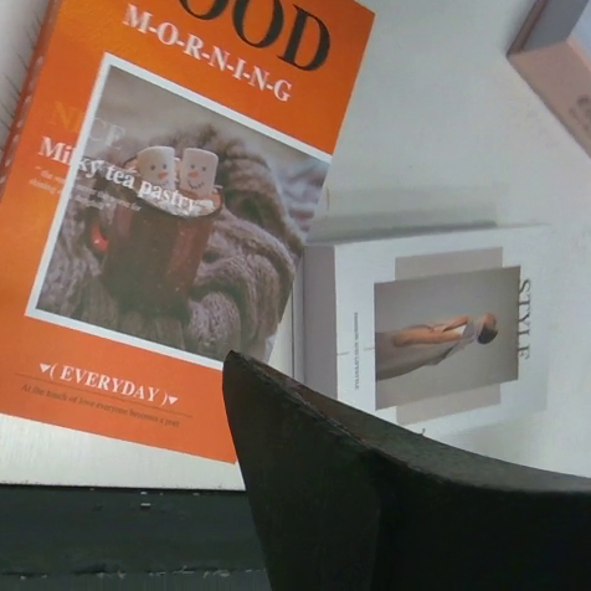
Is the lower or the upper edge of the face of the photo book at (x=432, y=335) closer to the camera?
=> the upper edge
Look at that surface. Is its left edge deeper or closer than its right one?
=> closer
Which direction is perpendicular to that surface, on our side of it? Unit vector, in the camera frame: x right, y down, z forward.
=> [0.65, 0.08, -0.76]
